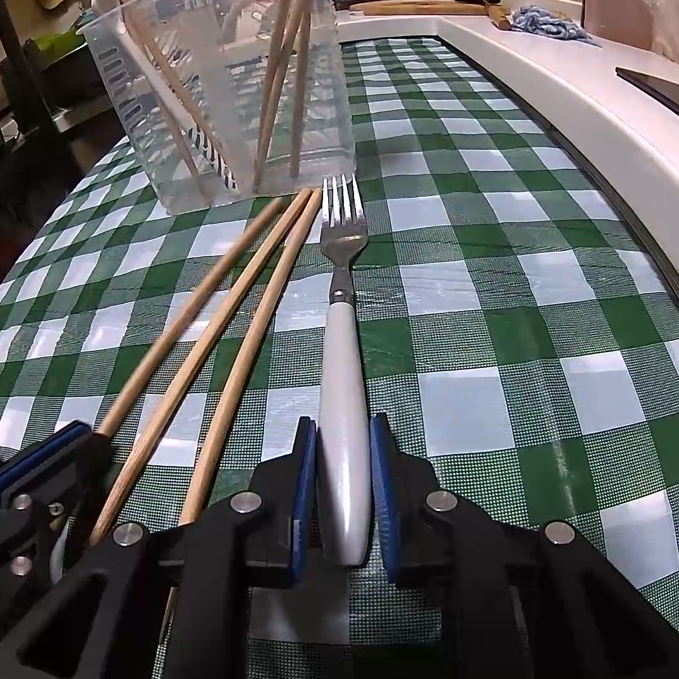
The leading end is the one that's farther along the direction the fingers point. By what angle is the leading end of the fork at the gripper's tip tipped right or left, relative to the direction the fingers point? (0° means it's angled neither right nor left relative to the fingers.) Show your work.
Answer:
Ends: upper 342,176; lower 344,565
Axis, lower to upper (right, down, forward): x=0.00, y=-0.76, z=0.65
Fingers: x=0.00, y=-0.27, z=0.96
Result: 0°
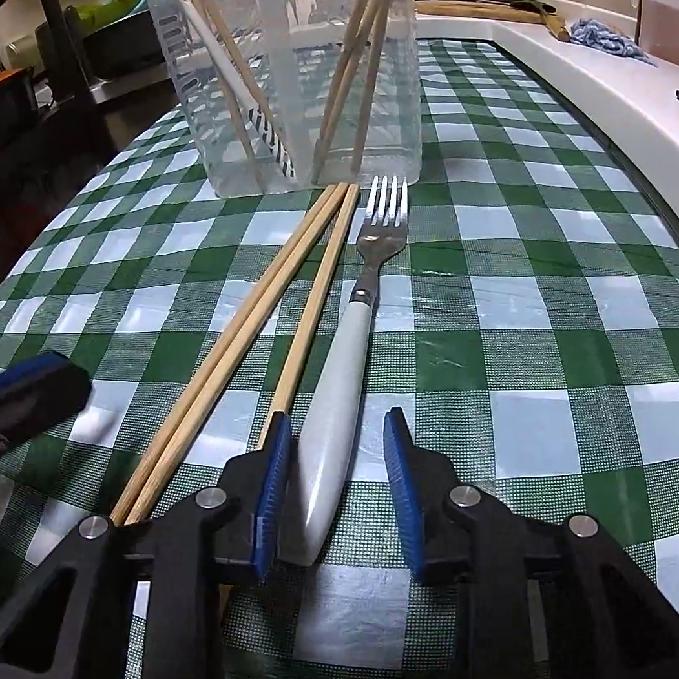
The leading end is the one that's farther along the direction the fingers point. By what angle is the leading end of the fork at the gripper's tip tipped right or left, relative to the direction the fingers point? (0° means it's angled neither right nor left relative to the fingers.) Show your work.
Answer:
Ends: upper 393,176; lower 292,562
Axis, lower to upper (right, down, forward): x=0.21, y=-0.75, z=0.63
Fingers: x=-0.01, y=-0.28, z=0.96
Result: 15° right
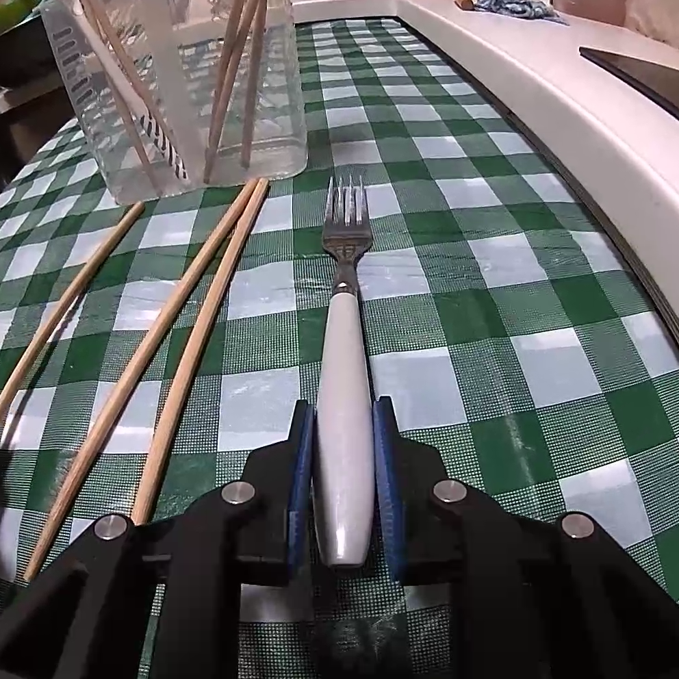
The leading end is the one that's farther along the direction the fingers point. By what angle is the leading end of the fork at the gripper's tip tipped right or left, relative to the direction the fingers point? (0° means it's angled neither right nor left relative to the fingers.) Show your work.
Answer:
Ends: upper 346,176; lower 345,565
Axis, lower to upper (right, down, forward): x=0.01, y=-0.69, z=0.72
Fingers: x=0.00, y=-0.32, z=0.95
Result: 1° right
